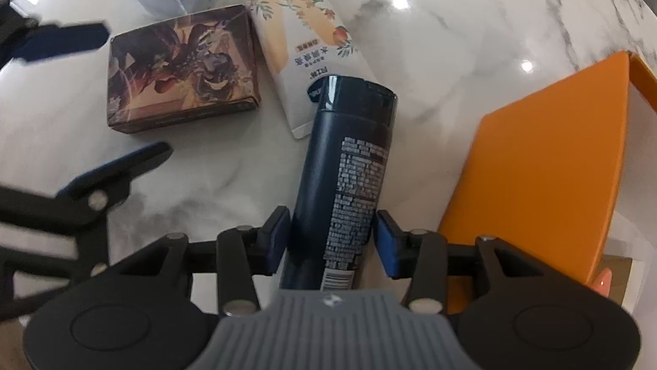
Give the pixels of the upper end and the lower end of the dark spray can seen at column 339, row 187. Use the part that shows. column 361, row 78 and column 316, row 296
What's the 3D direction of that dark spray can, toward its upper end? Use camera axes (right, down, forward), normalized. [0.20, -0.98, -0.02]
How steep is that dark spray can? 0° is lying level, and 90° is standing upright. 3 deg
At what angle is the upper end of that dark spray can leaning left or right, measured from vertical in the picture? 11 deg right
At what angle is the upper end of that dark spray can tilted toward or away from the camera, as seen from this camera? 2 deg toward
